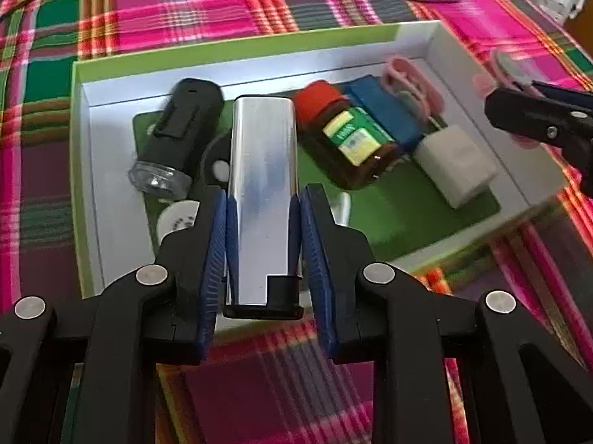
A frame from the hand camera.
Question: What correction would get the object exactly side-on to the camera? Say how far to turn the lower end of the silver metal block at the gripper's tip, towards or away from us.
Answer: Turn it 23° away from us.

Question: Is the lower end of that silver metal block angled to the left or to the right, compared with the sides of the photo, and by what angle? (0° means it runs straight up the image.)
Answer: 1° to the right.

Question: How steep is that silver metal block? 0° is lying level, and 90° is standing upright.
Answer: 7°.

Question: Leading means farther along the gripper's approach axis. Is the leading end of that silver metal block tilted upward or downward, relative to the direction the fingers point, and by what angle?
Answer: 37° upward.

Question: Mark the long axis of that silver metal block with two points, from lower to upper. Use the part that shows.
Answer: (266, 320) and (263, 95)

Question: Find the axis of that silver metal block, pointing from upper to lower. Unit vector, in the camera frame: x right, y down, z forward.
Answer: (0.05, 0.94, -0.32)

